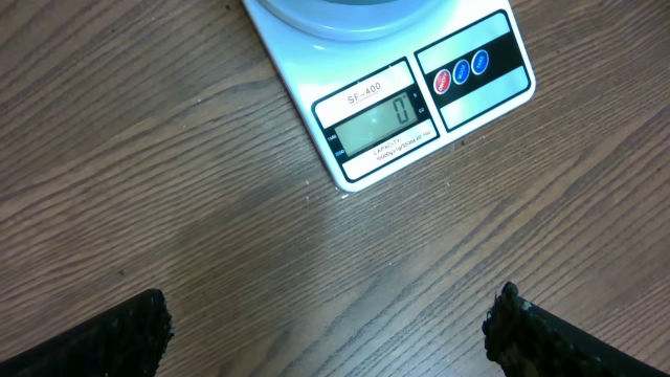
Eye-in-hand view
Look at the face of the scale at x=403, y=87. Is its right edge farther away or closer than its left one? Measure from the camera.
Farther away.
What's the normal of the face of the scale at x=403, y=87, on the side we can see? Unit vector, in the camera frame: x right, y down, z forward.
x=0.15, y=0.12, z=-0.98
